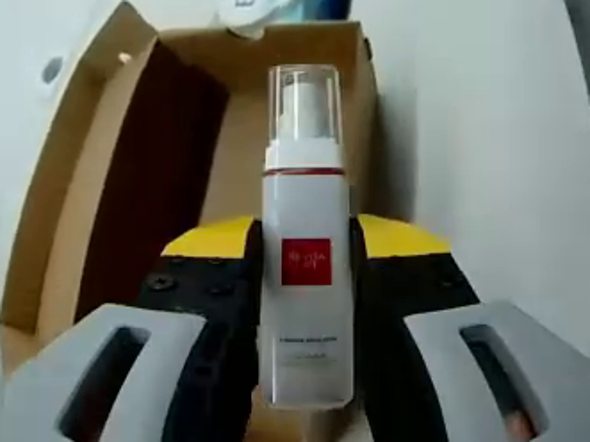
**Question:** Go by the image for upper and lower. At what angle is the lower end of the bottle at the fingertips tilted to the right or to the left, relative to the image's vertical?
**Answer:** 0°

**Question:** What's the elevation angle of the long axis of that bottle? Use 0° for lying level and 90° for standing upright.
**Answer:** 3°

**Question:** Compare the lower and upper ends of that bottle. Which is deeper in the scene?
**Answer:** upper

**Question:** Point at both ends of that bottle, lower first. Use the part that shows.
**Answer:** (305, 409) and (304, 66)

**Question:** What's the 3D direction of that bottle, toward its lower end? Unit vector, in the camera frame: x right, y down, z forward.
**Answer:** (0.00, 0.98, -0.21)

